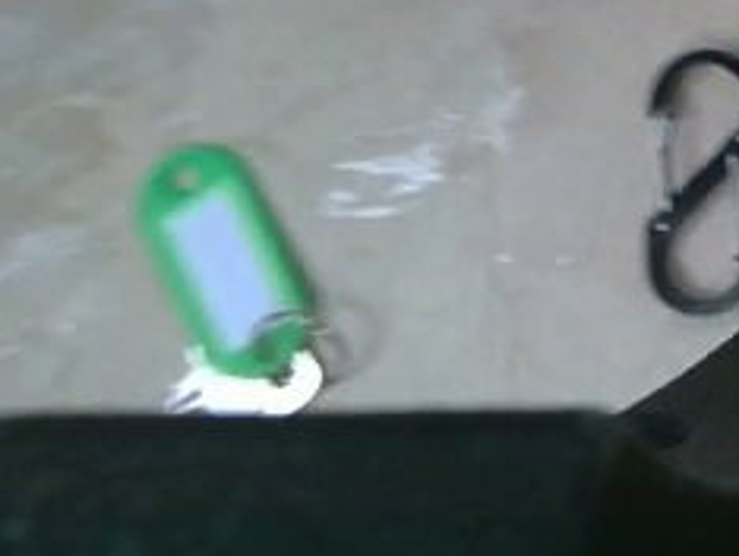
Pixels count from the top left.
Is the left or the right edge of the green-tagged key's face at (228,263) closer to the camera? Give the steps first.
Normal (right, down, forward): (-0.51, 0.06, -0.86)
Result: The right edge.
